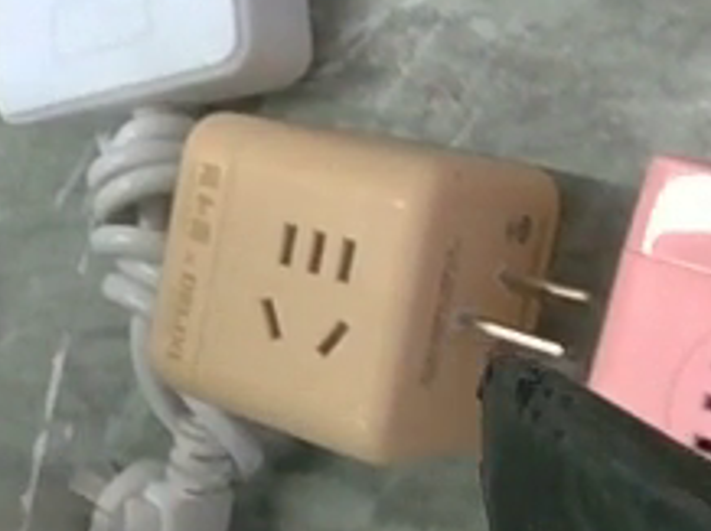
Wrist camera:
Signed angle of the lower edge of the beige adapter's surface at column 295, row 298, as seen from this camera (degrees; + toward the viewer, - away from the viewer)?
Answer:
-1
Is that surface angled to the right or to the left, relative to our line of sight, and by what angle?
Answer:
32 deg left
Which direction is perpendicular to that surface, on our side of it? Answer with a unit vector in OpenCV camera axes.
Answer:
[-0.50, 0.00, -0.87]
